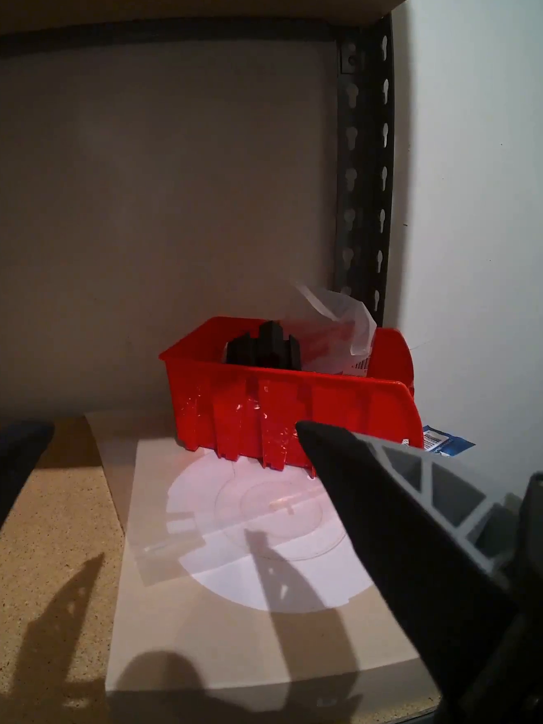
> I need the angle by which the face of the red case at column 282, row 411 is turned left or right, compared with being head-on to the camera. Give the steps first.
Normal (right, down, forward): x=-0.22, y=0.49, z=-0.84
Result: left by 15°
